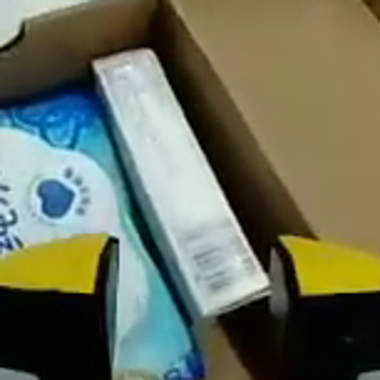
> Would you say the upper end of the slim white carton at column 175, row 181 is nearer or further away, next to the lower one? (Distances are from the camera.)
further away
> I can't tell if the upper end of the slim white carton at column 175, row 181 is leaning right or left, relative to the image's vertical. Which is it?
left
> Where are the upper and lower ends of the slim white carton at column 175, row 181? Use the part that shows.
column 120, row 50 and column 234, row 310
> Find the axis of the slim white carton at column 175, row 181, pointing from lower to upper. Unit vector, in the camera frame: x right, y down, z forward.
x=-0.39, y=-0.88, z=0.28
